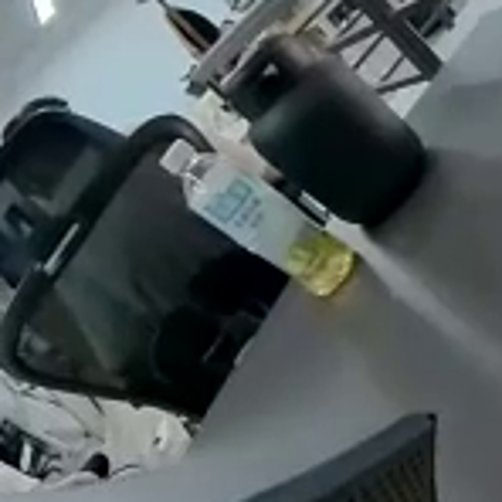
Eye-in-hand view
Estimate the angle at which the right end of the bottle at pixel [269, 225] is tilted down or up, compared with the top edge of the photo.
Down by 36 degrees
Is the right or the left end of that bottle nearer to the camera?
Left
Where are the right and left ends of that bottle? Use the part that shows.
[346, 279] and [190, 167]
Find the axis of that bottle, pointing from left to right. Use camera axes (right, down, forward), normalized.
[0.78, 0.53, 0.34]
